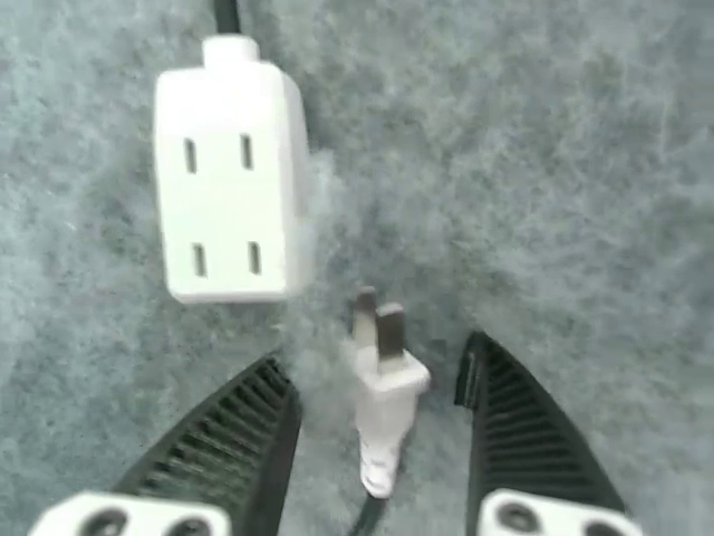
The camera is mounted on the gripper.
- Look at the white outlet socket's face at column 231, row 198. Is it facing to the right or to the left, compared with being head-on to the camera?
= Left
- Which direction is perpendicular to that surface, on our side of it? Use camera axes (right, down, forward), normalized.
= x=-0.16, y=0.09, z=-0.98
